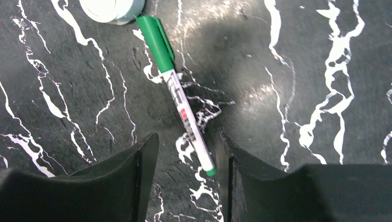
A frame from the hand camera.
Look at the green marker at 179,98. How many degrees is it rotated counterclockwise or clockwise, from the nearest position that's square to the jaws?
Counterclockwise by 23°.

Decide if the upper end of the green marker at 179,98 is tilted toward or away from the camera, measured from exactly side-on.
Toward.

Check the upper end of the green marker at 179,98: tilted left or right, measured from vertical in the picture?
Left.

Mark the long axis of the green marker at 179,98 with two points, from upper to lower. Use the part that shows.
145,14 and 211,176

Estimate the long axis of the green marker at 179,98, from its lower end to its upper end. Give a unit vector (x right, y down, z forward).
(-0.34, -0.89, -0.31)

